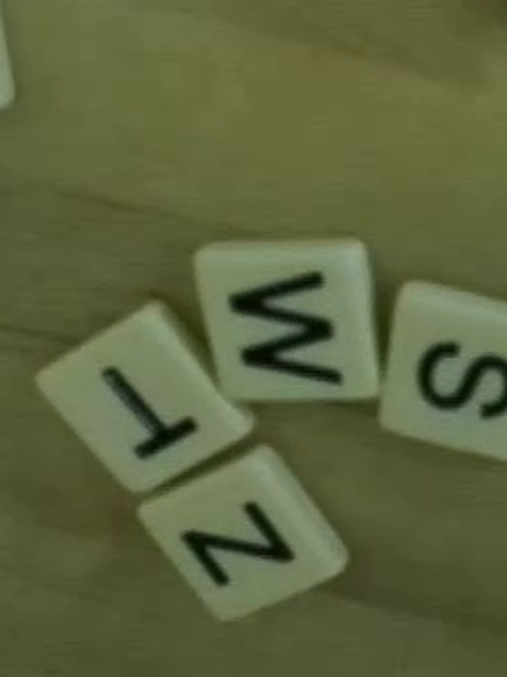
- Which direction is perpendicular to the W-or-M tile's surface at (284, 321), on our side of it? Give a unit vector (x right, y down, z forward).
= x=-0.34, y=0.41, z=-0.84
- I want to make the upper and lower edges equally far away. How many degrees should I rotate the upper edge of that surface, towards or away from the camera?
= turn it 25 degrees away from the camera
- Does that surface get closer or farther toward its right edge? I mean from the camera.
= closer
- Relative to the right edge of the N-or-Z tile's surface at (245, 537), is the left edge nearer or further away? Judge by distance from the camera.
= further away
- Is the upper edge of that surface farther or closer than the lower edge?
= closer
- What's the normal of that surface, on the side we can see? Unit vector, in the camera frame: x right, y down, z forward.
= x=-0.36, y=0.43, z=-0.83
